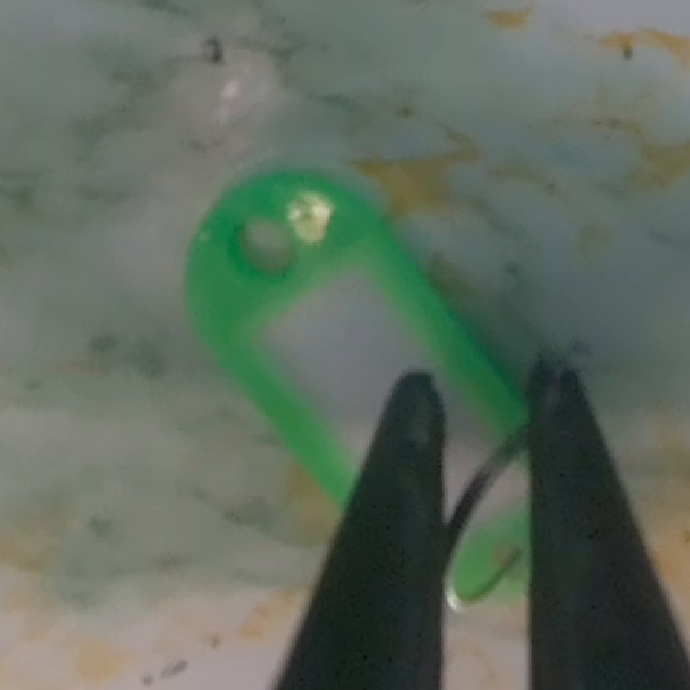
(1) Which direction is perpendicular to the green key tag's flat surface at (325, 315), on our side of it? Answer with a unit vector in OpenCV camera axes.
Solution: x=-0.13, y=0.65, z=-0.75
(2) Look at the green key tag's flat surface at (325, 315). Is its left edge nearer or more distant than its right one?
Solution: More distant.
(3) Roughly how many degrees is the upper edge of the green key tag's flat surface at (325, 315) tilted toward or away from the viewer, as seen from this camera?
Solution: 39 degrees toward.
